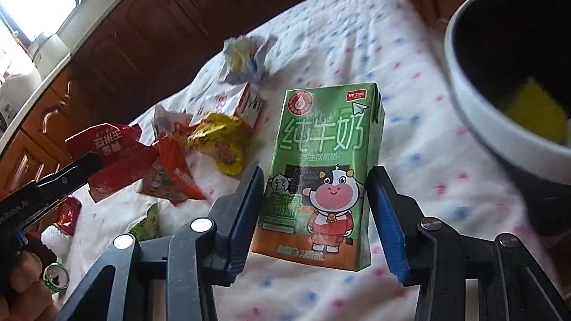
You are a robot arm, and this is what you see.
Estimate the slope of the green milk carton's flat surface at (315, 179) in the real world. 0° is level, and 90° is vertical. 11°
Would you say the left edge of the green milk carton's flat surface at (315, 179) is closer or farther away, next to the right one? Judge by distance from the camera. Farther away
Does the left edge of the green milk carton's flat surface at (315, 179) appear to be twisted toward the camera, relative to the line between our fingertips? Nope
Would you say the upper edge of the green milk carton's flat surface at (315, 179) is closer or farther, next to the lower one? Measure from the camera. Farther
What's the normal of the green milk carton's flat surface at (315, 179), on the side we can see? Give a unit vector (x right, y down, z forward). x=-0.45, y=-0.38, z=-0.81
